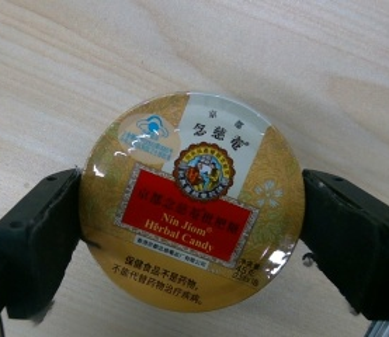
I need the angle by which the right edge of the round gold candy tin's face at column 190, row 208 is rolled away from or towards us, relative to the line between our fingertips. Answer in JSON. {"direction": "towards", "degrees": 2}
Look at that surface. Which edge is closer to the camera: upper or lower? Upper.
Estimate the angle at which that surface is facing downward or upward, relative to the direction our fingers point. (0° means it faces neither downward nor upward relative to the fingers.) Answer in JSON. {"direction": "up", "degrees": 10}
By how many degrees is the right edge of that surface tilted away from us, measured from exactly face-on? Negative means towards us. 4
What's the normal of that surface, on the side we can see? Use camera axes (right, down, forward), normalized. [0.08, 0.14, -0.99]
